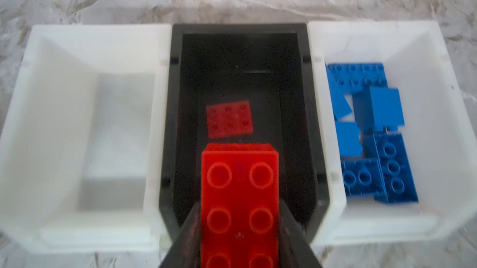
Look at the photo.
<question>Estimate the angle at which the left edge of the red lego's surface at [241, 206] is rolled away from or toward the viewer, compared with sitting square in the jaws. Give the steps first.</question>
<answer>Normal (right, down, forward): x=0.01, y=0.10, z=-1.00
Line between the fingertips: x=1.00, y=-0.01, z=0.01
Result: 0°</answer>
